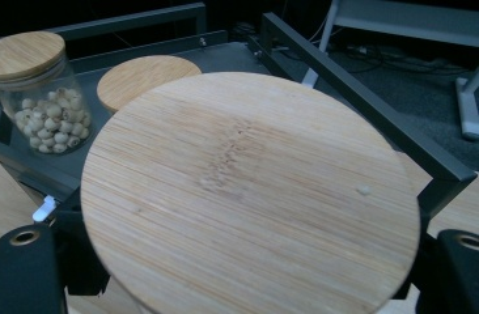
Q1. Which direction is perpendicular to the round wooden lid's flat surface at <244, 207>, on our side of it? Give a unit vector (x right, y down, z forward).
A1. [0.10, -0.61, -0.78]

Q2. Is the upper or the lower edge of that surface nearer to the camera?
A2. the lower edge

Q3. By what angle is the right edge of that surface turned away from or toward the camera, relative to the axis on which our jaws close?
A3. toward the camera by 1°

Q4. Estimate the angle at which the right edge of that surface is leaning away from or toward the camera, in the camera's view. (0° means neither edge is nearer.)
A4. away from the camera by 8°

